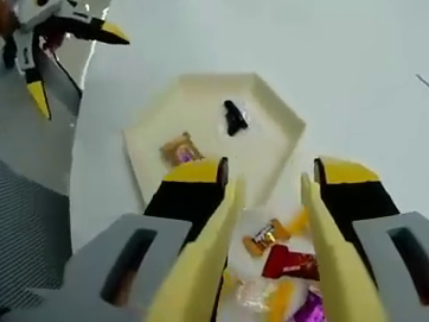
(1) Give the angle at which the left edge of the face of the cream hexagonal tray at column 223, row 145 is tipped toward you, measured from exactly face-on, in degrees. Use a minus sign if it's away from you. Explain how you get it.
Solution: Normal (right, down, forward): [-0.14, -0.50, -0.85]
Result: -8
